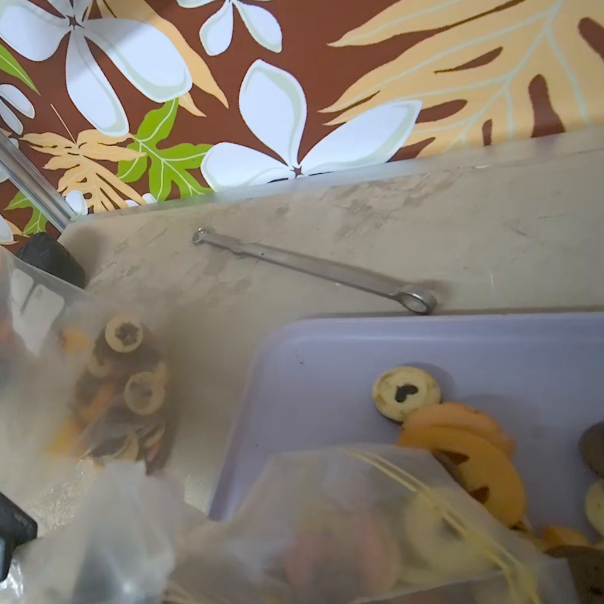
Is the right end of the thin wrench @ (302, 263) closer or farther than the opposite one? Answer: closer
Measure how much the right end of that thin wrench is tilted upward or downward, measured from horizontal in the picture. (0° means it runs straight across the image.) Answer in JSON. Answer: {"direction": "down", "degrees": 15}
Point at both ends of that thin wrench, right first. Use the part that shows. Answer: (438, 301) and (193, 233)
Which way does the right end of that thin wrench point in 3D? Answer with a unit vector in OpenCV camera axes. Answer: (0.73, 0.29, -0.62)
